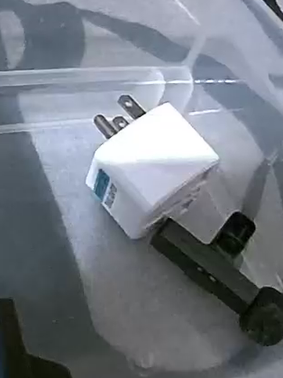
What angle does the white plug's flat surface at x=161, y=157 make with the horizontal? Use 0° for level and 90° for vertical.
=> 23 degrees
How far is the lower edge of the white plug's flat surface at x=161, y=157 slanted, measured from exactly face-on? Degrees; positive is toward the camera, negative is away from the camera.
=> 25
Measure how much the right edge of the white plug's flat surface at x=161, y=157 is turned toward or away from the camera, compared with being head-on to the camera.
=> 10 degrees away from the camera
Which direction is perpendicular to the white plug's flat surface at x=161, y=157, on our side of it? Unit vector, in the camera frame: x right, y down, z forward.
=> (0.13, -0.37, -0.92)
